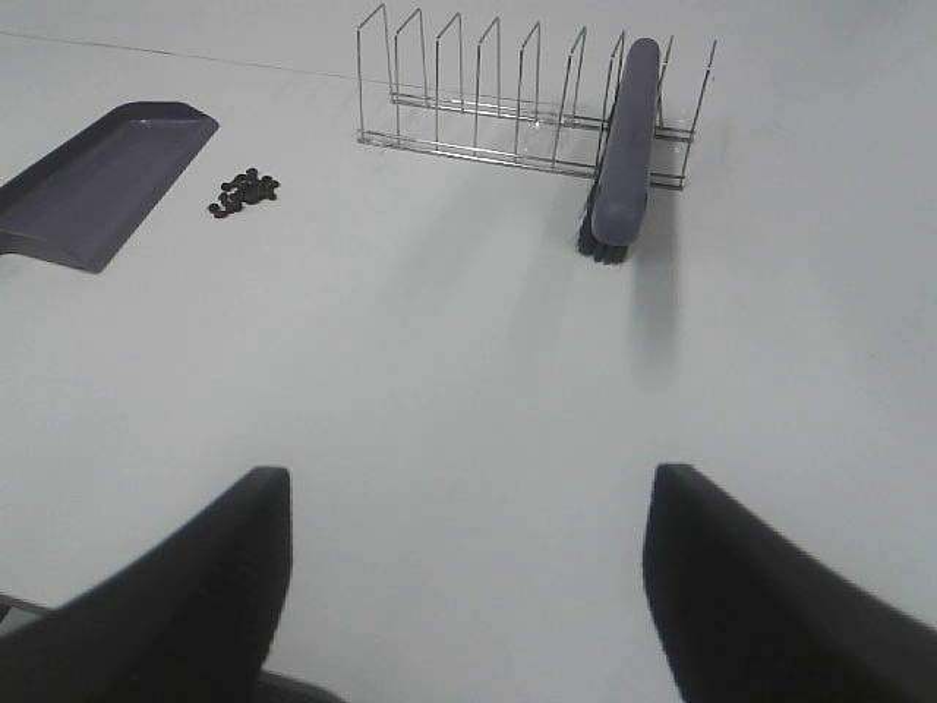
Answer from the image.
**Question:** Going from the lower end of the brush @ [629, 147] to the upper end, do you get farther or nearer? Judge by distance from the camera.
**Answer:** farther

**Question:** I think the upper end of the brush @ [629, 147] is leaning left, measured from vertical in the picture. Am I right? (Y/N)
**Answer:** N

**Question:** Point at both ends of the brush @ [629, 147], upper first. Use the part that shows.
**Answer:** [648, 38] and [612, 247]

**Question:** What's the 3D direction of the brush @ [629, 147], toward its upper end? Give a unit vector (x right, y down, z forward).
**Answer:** (0.24, -0.65, 0.72)

